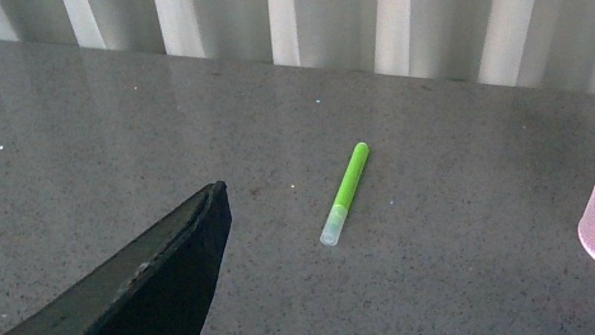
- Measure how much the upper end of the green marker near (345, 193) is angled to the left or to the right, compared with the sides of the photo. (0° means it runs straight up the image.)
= Right by 21°.
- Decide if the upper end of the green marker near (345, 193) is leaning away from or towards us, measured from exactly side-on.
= Away.
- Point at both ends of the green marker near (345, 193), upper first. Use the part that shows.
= (364, 143) and (326, 245)
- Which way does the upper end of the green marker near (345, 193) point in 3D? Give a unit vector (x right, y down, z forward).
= [0.33, -0.64, 0.70]
